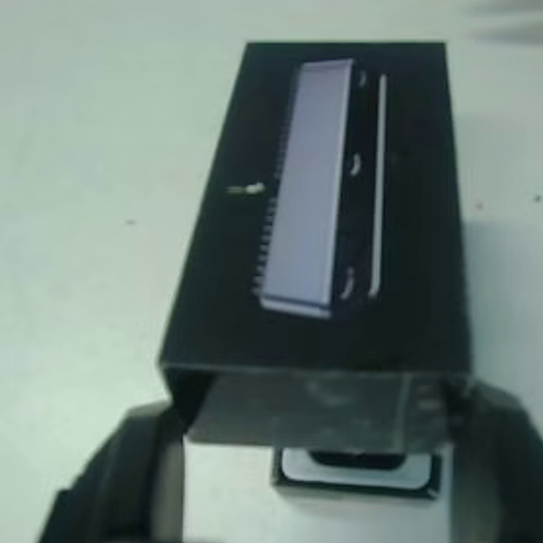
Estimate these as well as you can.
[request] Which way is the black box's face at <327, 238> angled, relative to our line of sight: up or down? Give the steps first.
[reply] Normal (right, down, forward): (-0.11, -0.72, -0.69)
Result: Up
